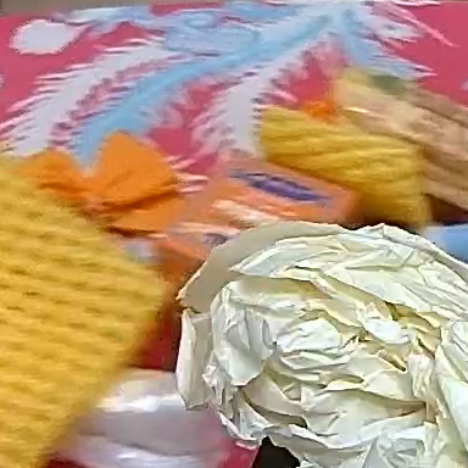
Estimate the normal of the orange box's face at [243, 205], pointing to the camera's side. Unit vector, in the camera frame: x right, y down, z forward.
x=-0.04, y=-0.74, z=-0.67
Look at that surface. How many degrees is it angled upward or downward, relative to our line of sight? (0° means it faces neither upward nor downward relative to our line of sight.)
Upward by 50 degrees.
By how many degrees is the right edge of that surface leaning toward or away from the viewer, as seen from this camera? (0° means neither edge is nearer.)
Toward the viewer by 3 degrees.
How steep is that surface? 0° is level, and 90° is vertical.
1 degree.
